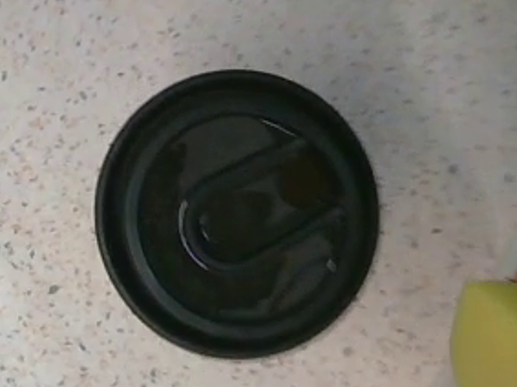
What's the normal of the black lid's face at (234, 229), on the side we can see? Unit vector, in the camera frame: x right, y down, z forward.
(0.11, 0.02, -0.99)
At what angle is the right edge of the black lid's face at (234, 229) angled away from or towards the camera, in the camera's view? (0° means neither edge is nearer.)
5 degrees away.
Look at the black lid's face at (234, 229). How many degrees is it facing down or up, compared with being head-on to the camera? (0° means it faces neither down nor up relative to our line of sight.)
4 degrees down.
